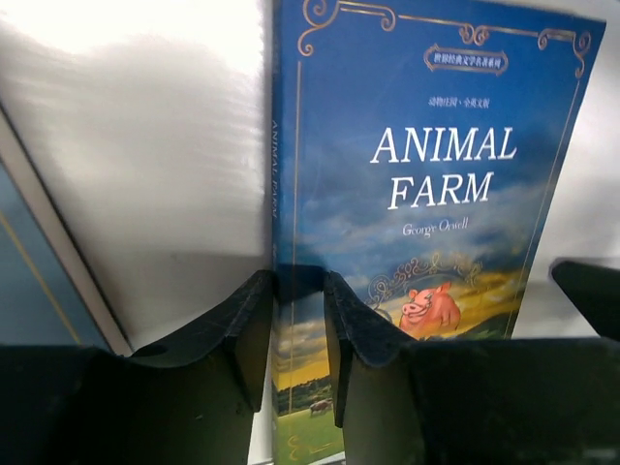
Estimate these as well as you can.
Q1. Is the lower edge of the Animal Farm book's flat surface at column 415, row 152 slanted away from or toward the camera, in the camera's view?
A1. Away

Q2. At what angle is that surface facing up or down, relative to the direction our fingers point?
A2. Up by 26°

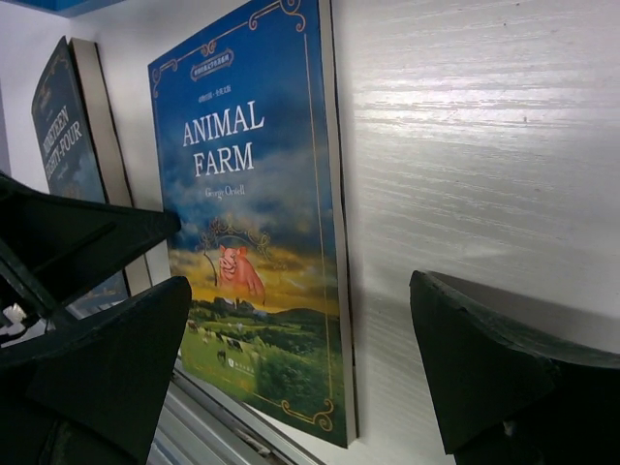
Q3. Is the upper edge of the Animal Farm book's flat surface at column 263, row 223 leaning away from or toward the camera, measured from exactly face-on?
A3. Toward

